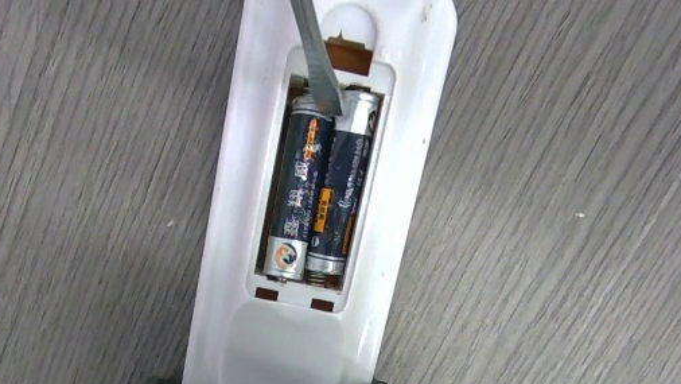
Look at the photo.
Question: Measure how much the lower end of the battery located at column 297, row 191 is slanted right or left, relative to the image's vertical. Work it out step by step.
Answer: Ends: lower column 281, row 279; upper column 315, row 96
Result: left by 10 degrees

